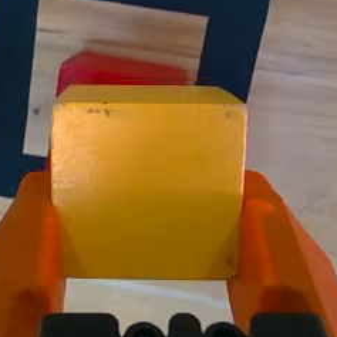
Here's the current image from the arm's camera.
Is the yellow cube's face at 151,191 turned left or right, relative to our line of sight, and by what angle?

2 degrees right

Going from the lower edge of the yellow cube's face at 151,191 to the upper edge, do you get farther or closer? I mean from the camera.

closer

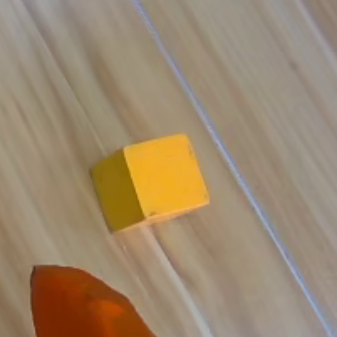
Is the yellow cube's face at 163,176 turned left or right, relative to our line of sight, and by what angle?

31 degrees right

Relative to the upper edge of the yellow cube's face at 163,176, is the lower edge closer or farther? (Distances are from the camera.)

closer

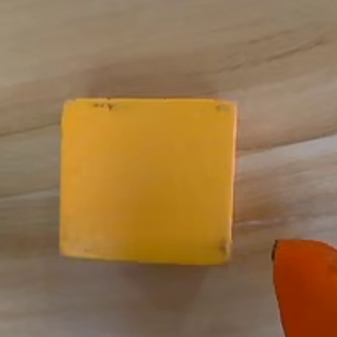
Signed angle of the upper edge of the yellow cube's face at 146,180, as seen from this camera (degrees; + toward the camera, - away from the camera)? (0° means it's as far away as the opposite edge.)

3

